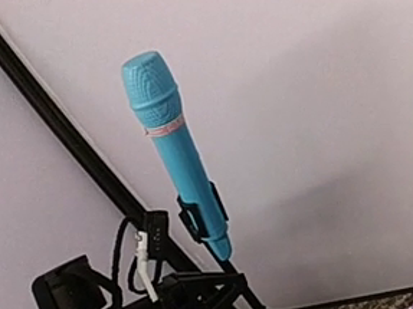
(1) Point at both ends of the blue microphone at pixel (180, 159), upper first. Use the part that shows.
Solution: (140, 54) and (225, 261)
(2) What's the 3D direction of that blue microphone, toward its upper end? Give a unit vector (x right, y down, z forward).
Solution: x=-0.32, y=-0.83, z=-0.46
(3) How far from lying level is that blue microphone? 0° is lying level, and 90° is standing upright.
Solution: 61°
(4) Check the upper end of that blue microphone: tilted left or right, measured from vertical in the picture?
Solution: left
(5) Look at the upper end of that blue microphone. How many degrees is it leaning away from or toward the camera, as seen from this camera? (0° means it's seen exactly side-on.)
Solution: toward the camera by 28°
